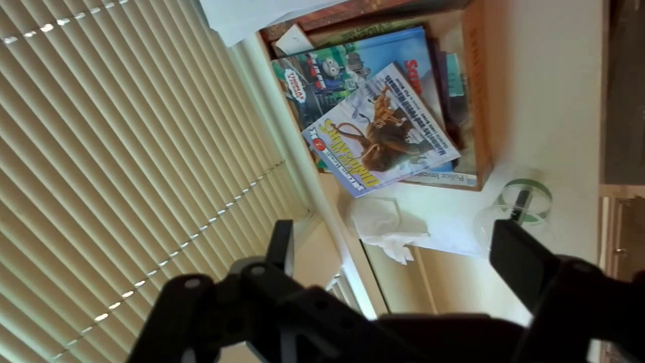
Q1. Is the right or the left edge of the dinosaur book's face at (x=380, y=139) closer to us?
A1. Right.

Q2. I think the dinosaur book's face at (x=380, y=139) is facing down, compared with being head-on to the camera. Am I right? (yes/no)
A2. Yes.

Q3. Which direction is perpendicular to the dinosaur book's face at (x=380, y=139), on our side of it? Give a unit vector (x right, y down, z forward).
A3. [-0.52, 0.60, -0.60]

